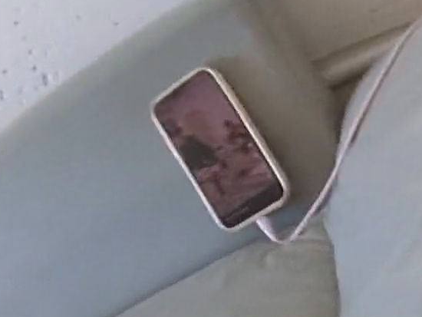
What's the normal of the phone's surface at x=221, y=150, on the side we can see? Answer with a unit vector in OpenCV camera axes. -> [-0.41, 0.03, -0.91]
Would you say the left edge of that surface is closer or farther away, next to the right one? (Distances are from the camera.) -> farther away
